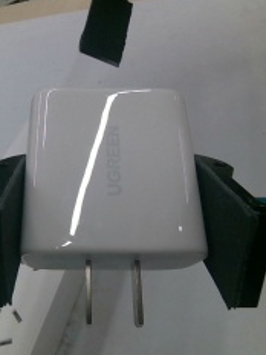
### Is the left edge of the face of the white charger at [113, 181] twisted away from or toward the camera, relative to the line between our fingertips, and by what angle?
0°

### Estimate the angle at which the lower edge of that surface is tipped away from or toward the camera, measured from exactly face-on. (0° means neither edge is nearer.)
Toward by 26°

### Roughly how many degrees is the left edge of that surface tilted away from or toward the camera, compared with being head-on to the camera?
Toward by 6°

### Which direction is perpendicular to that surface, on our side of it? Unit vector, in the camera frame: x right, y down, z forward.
x=0.15, y=-0.45, z=-0.88

